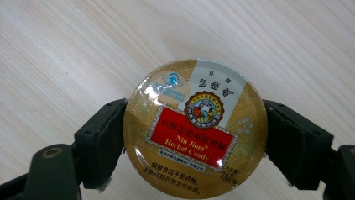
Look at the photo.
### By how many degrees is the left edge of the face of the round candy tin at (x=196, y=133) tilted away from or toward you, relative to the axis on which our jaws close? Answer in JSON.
{"direction": "away", "degrees": 1}

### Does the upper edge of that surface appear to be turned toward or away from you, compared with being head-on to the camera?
Toward

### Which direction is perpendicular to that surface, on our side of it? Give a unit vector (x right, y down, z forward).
x=-0.01, y=0.13, z=-0.99

